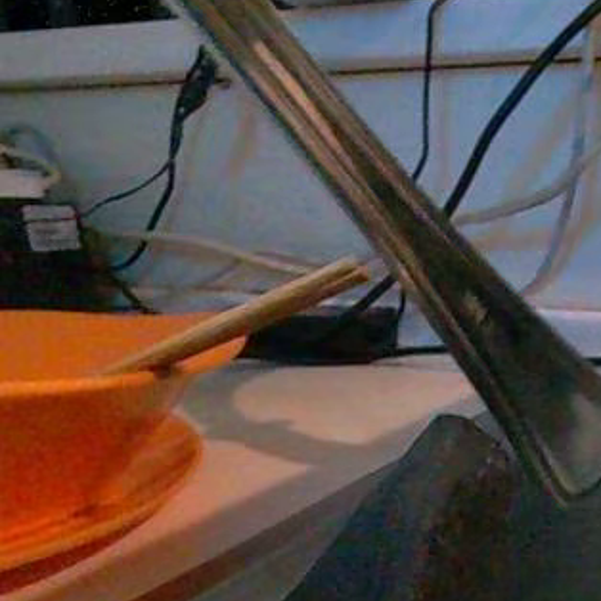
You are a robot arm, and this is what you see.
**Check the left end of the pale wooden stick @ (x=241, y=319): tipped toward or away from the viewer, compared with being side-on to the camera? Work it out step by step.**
Ends: left (x=103, y=379); right (x=364, y=267)
Axis, right to left (right, down, forward): (-0.76, 0.36, 0.54)
Result: away

